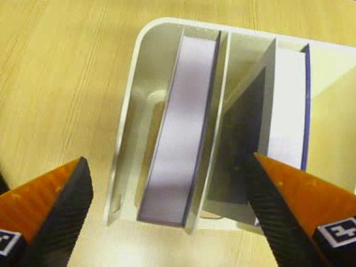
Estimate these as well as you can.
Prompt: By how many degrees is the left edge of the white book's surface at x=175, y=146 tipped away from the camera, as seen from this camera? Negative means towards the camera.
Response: -3

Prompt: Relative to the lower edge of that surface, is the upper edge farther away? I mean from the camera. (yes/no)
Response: Yes

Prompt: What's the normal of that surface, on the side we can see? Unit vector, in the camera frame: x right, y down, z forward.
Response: x=0.06, y=-0.20, z=-0.98

